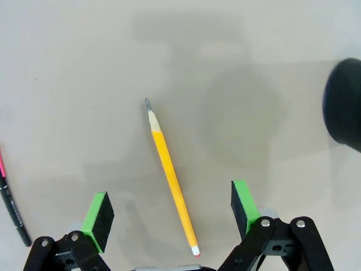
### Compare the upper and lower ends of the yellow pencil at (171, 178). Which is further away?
Lower

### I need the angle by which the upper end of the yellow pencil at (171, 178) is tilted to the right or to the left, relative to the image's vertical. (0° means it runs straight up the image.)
18° left

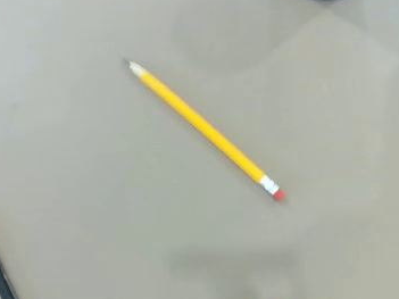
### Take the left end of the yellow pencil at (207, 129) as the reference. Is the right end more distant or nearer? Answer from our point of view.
Nearer

